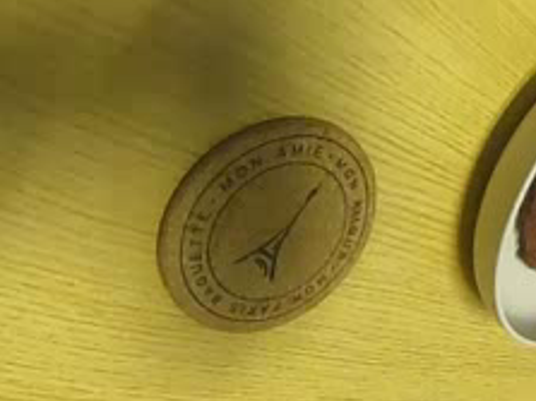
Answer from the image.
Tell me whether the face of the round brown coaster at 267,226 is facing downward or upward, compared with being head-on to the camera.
Downward.
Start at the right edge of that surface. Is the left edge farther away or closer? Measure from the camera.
Closer.
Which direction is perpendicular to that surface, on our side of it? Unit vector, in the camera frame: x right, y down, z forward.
[0.51, 0.41, -0.76]
